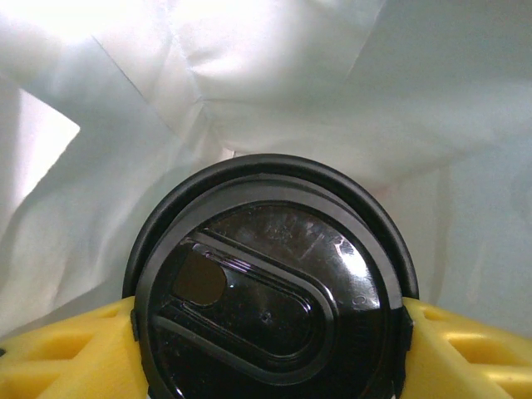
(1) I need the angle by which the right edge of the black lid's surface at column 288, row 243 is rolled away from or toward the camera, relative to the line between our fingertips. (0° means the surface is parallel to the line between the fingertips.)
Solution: 6 degrees away
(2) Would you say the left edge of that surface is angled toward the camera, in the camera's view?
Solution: Yes
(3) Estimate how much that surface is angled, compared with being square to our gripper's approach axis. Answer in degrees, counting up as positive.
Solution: 26
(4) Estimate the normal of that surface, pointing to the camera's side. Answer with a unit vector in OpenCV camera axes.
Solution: x=0.09, y=0.02, z=-1.00
